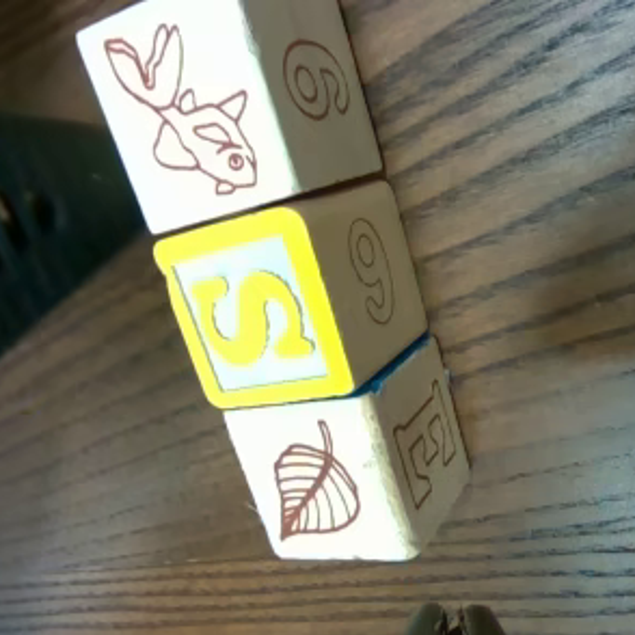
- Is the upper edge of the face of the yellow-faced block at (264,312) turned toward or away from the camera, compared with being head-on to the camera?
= Toward
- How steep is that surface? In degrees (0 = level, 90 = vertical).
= 2°
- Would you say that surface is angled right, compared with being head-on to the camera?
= No
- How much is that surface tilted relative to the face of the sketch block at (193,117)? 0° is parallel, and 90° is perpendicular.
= 2°
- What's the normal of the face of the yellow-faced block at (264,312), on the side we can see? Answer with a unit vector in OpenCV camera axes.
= (-0.48, 0.28, -0.83)
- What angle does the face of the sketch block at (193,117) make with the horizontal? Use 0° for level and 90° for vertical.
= 3°
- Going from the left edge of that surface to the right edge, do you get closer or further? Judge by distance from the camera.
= Closer
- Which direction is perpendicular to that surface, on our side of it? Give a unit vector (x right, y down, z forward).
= (-0.46, 0.29, -0.84)
